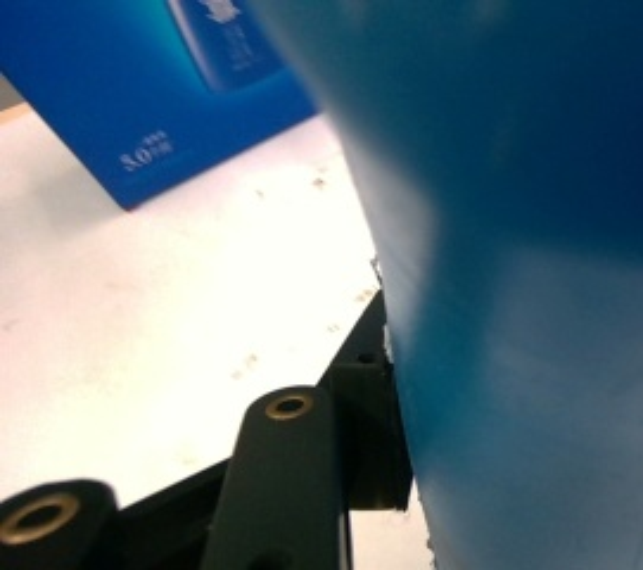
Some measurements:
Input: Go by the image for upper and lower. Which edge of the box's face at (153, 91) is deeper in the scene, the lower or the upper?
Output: Lower.
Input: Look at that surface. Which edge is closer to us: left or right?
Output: Left.
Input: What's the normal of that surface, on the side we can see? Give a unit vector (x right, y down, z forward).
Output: (0.46, 0.55, -0.70)
